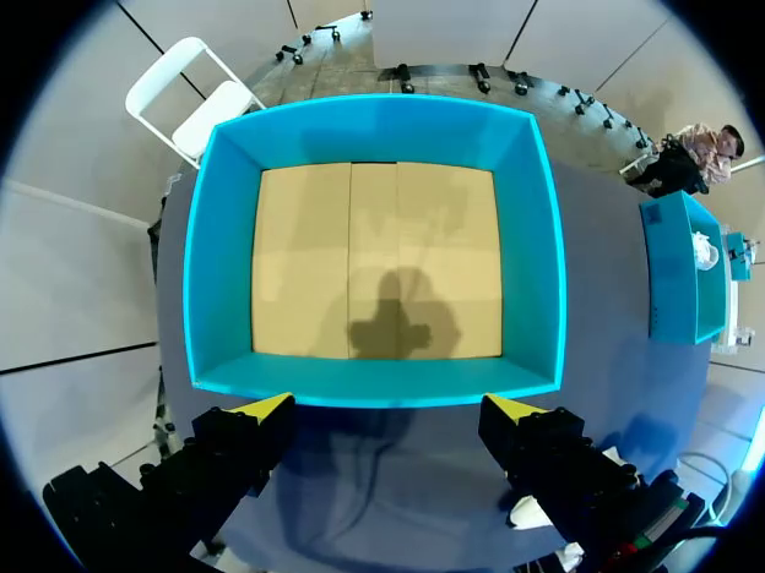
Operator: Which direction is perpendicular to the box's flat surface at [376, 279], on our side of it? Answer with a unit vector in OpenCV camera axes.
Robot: x=-0.02, y=-0.05, z=-1.00
